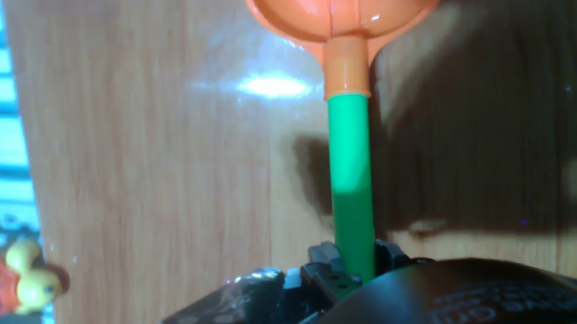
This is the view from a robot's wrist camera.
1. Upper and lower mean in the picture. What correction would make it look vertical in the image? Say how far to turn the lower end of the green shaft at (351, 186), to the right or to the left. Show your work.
Ends: lower (356, 281); upper (347, 93)
Result: Turn it left by 3 degrees.
